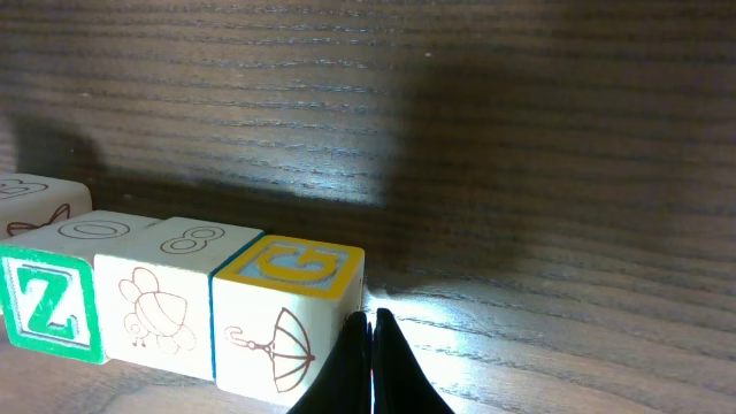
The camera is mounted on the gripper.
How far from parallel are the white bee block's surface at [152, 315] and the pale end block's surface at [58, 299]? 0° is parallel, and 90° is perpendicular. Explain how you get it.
Normal (right, down, forward): (-0.17, 0.23, -0.96)
Other normal: (-0.15, 0.25, -0.96)
Result: 2°

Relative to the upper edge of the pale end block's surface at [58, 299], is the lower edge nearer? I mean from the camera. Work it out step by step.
Normal (right, down, forward): (-0.15, 0.25, -0.96)
Result: no

